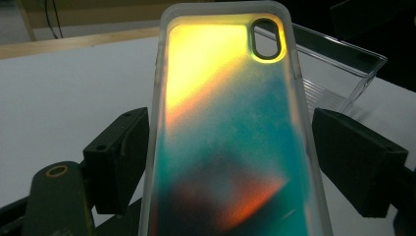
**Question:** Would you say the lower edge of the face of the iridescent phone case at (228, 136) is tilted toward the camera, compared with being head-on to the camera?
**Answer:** yes

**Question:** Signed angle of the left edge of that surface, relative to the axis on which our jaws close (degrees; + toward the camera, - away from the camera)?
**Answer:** -3

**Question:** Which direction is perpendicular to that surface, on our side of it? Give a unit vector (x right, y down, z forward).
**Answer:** x=-0.05, y=-0.36, z=-0.93

